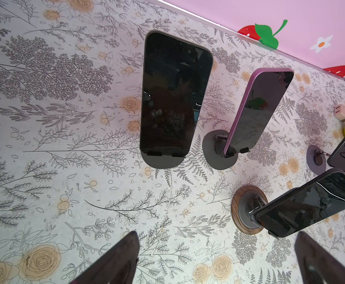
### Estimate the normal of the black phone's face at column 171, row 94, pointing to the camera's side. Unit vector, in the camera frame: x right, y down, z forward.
(0.04, 0.62, -0.79)

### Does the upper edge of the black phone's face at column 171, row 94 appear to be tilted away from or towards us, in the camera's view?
towards

